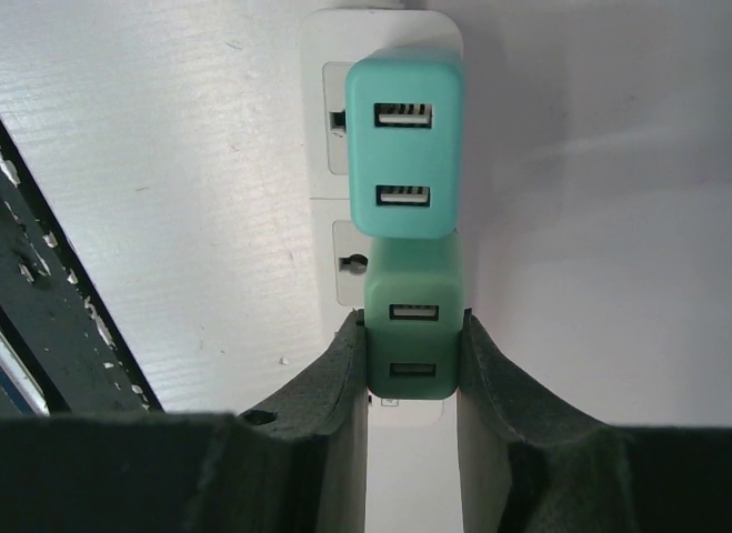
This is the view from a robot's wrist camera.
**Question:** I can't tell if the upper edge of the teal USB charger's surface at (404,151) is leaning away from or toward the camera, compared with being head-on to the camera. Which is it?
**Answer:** toward

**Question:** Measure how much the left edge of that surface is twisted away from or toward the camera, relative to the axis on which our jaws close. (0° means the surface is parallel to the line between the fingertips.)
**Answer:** toward by 2°

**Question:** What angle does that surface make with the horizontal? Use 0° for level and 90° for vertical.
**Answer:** 5°

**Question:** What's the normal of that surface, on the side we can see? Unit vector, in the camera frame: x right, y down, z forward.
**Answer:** x=-0.07, y=0.38, z=-0.92

